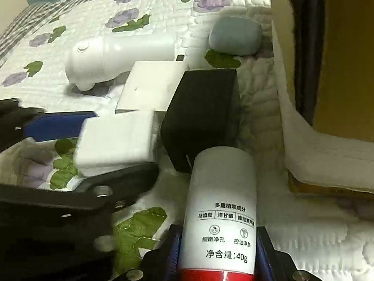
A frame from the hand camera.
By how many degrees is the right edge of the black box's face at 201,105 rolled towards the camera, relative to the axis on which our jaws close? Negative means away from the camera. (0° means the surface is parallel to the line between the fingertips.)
6
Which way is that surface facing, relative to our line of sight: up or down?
up
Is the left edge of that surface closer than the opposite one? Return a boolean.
false
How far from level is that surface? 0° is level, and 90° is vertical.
3°
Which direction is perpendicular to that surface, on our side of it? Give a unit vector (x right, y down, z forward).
x=-0.21, y=-0.63, z=-0.75
